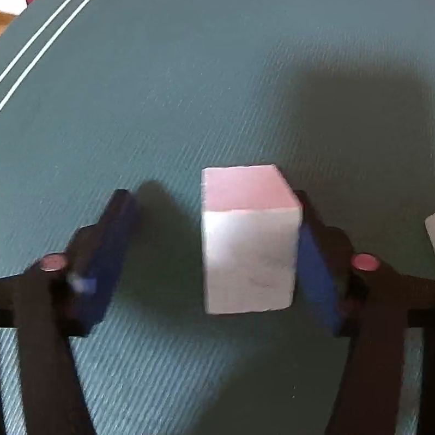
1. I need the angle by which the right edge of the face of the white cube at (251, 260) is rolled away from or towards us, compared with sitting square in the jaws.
3 deg away
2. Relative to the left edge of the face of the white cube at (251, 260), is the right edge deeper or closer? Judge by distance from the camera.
deeper
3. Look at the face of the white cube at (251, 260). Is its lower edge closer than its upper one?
no
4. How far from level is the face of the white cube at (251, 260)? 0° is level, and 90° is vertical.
46 deg
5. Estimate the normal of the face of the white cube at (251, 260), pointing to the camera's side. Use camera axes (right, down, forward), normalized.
x=0.08, y=0.47, z=-0.88
